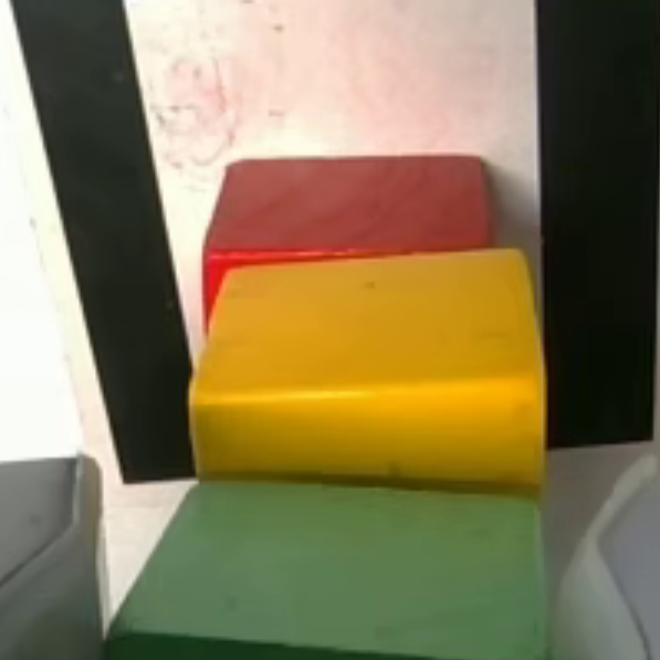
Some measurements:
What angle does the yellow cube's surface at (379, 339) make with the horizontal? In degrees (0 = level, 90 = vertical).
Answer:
90°
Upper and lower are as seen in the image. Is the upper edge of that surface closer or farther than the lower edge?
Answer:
farther
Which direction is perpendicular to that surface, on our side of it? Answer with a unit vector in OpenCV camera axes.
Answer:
x=-0.08, y=-0.91, z=-0.41
